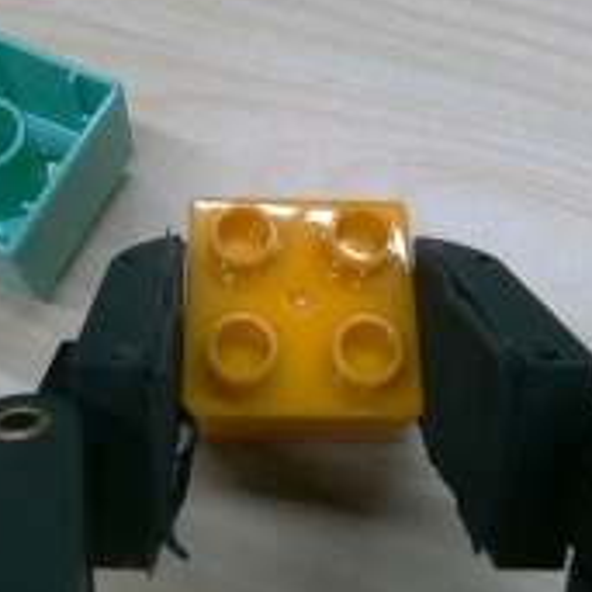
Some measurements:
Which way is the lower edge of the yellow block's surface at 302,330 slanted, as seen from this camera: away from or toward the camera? toward
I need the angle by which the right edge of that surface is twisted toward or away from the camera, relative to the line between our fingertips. toward by 2°
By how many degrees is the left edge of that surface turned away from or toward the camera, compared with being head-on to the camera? toward by 4°
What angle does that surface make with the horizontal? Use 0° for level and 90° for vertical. 2°
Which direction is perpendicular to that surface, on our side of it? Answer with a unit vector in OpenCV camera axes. x=0.06, y=-0.35, z=-0.93
